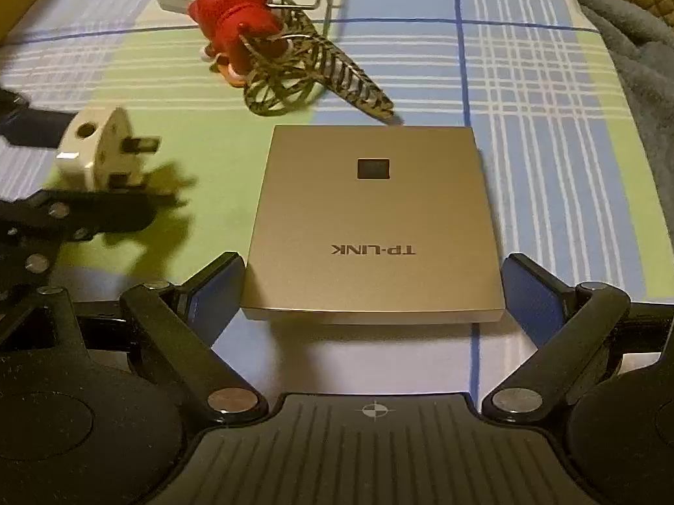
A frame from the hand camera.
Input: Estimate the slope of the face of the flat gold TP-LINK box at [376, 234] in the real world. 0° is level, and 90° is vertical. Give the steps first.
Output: Normal (right, down, forward): (-0.04, -0.52, -0.86)
Up: (-0.11, -0.44, -0.89)
Result: 6 degrees
